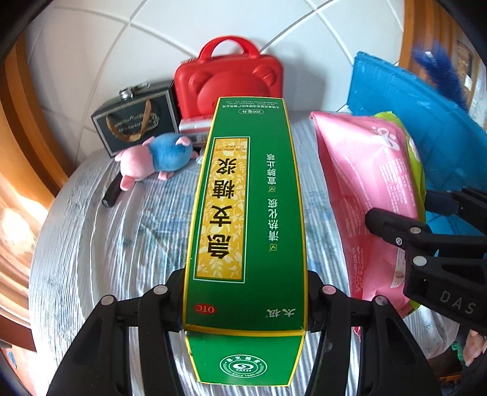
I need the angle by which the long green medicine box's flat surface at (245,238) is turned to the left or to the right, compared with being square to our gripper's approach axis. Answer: Left by 4°.
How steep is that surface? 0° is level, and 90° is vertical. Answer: 8°.
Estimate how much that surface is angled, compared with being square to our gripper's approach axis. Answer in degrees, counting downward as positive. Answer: -45
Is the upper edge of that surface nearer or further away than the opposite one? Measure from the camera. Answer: Further away.
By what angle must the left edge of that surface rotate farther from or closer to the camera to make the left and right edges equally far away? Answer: Turn it closer to the camera by 1°.
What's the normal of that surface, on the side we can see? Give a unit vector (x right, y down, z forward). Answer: x=-0.03, y=-0.53, z=-0.85
